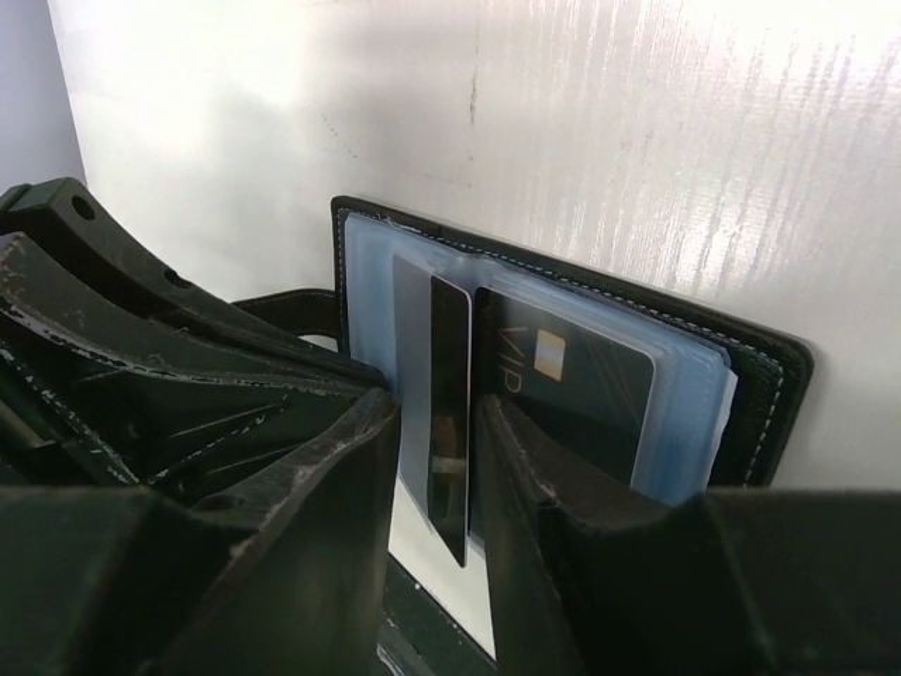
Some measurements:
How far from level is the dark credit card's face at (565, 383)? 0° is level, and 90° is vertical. 3°
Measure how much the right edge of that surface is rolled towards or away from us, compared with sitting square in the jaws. 48° towards us
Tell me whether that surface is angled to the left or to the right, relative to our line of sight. to the left
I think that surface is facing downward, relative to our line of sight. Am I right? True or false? true
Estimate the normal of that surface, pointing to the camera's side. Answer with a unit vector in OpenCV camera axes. x=-0.75, y=0.20, z=-0.64
